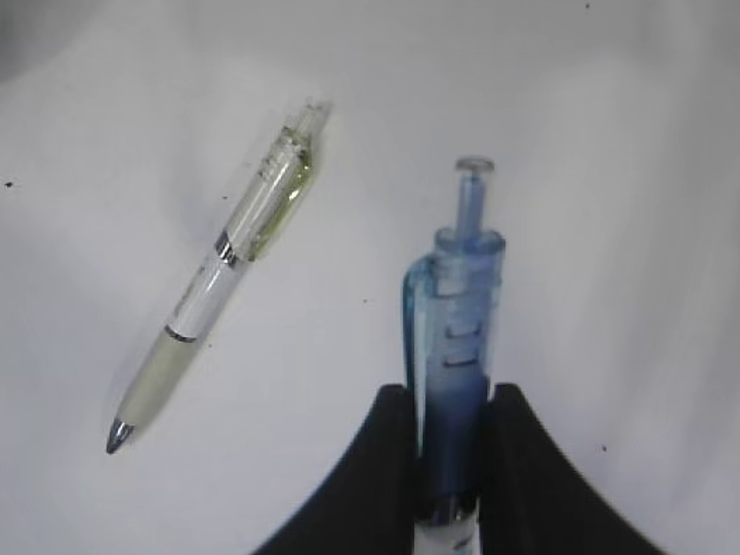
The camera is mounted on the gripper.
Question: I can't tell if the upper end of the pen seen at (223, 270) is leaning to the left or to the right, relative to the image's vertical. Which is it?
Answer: right

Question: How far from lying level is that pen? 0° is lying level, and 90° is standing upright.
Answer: 2 deg

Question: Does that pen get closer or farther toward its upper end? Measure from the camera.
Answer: closer

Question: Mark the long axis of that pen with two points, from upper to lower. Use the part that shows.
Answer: (325, 104) and (110, 453)

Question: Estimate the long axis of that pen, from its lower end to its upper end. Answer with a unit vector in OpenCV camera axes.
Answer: (0.53, -0.83, -0.19)

